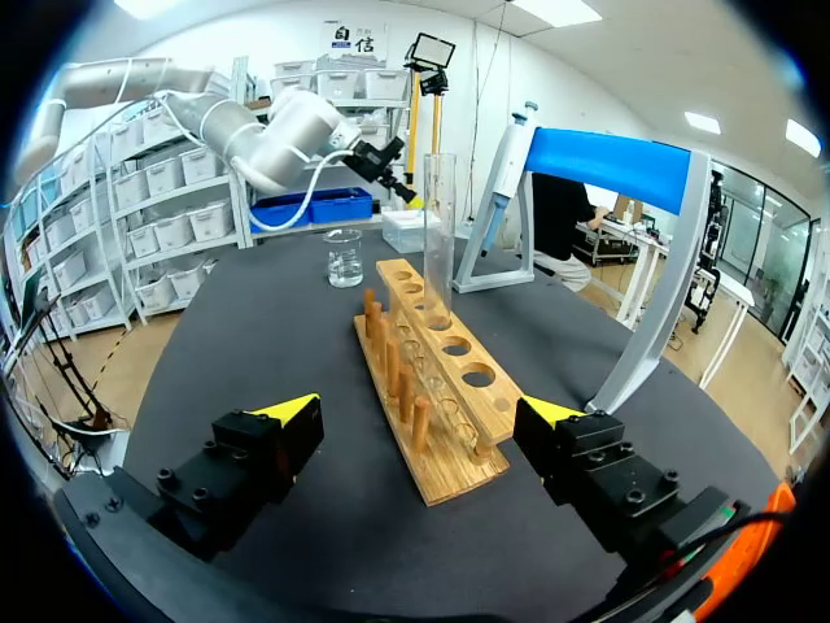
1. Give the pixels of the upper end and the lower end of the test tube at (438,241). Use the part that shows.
(439,153) and (436,329)
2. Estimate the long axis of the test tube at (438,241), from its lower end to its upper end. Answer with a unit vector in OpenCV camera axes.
x=-0.01, y=-0.86, z=-0.52
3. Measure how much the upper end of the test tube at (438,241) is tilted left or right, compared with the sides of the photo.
right by 1 deg
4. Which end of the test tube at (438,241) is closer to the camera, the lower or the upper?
upper
